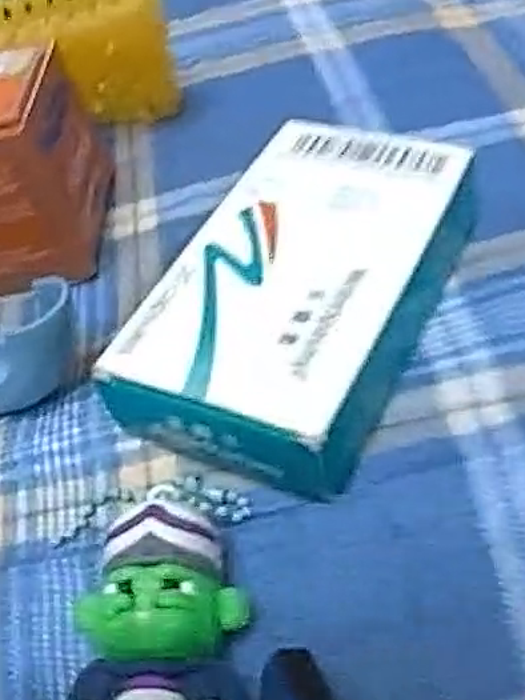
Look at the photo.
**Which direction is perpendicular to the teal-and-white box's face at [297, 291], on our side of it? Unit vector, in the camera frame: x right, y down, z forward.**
[-0.17, -0.68, -0.72]

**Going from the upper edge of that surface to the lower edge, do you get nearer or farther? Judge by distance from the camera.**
Nearer.

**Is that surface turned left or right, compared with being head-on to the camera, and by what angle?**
Left by 12 degrees.

